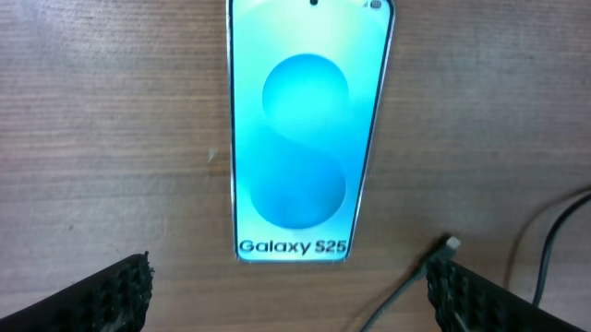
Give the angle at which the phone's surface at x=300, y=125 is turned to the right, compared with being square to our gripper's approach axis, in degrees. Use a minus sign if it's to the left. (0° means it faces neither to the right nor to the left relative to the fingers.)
6

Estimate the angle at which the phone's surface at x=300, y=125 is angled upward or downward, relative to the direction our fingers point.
1 degree down

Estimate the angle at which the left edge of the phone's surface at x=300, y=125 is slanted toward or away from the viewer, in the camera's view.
7 degrees toward

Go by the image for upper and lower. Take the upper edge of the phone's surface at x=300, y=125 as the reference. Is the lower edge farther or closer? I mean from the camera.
farther

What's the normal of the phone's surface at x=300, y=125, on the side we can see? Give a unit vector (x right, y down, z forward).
x=0.09, y=0.45, z=-0.89

